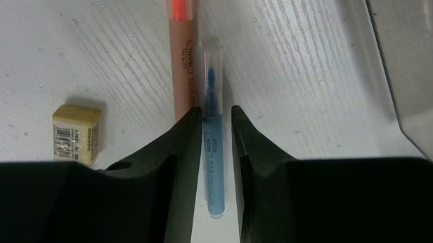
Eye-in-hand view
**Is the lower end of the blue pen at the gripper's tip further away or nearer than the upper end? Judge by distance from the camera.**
further away

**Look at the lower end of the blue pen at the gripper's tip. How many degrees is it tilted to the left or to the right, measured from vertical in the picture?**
2° right

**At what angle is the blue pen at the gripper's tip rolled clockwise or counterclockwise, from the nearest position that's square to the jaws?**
0°

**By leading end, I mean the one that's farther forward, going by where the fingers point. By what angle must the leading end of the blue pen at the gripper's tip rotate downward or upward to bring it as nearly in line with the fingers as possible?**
turn it 61° down

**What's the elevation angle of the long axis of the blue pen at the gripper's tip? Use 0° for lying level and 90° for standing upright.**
4°

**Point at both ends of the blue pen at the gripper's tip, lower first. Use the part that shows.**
[216, 218] and [210, 39]

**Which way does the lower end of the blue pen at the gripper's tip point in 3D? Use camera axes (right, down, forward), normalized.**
x=0.03, y=0.87, z=0.50

